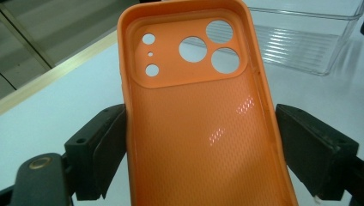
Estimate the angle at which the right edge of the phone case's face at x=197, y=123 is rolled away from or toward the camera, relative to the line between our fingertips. 2 degrees away
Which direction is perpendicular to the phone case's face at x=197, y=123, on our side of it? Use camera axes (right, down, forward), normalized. [0.03, -0.22, -0.98]
